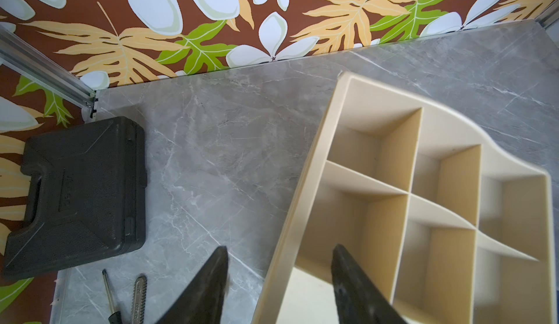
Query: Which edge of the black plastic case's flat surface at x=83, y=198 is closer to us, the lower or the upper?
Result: The lower edge
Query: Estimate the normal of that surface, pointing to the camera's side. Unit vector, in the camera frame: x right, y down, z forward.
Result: [-0.02, -0.26, -0.96]
